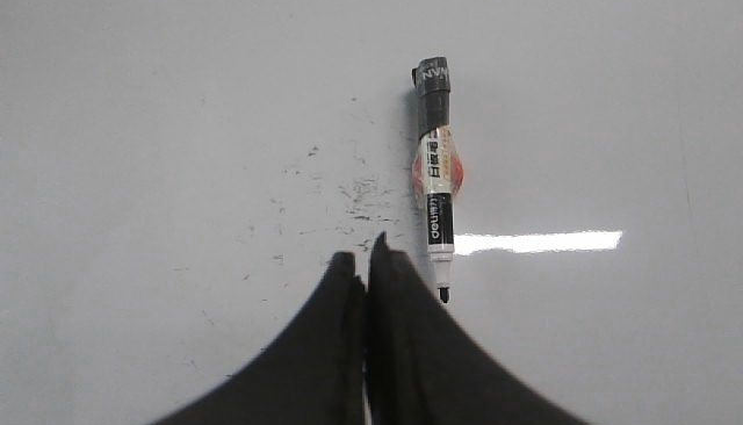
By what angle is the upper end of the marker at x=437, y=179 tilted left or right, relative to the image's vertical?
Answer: Left by 3 degrees
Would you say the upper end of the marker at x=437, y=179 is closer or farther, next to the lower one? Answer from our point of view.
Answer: Farther
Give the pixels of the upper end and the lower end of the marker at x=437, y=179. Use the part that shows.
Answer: x=431, y=57 and x=443, y=302
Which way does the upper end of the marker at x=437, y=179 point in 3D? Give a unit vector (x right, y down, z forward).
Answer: [-0.03, -0.99, 0.11]
